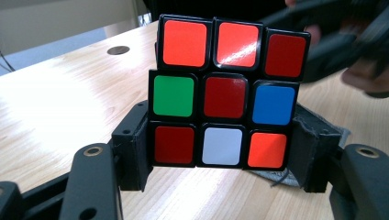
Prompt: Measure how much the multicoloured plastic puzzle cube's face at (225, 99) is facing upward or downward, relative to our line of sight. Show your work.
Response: Normal (right, down, forward): [-0.01, 0.19, -0.98]
Result: downward by 8 degrees

